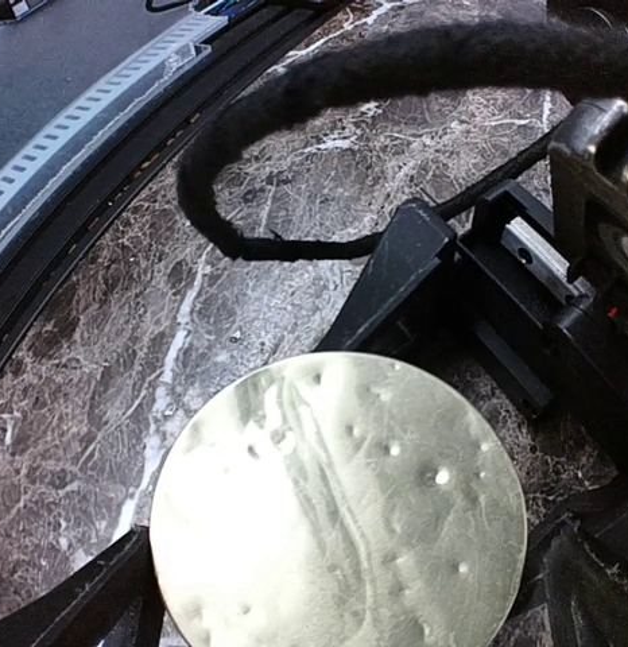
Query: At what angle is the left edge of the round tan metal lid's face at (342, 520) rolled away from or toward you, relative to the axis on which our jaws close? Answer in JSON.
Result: {"direction": "toward", "degrees": 4}
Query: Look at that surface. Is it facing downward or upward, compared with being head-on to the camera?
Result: Up
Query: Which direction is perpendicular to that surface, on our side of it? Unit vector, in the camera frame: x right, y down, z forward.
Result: [-0.02, -0.54, -0.84]
